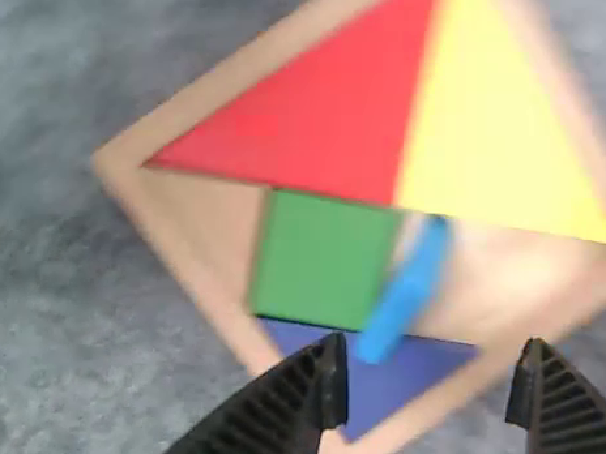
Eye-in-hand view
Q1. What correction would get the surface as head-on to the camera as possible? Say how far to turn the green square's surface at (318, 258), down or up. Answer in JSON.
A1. {"turn": "up", "degrees": 9}

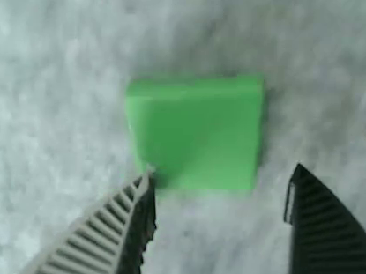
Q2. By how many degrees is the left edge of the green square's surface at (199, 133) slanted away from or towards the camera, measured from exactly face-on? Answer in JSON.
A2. {"direction": "away", "degrees": 2}

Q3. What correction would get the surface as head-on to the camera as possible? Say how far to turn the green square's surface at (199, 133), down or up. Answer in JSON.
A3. {"turn": "up", "degrees": 35}

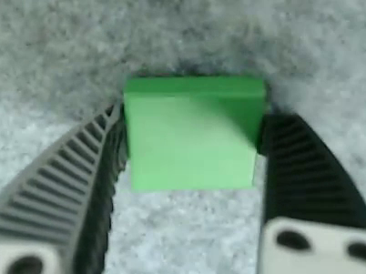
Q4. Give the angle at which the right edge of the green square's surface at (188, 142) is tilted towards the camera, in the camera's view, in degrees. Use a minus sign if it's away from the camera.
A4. -6

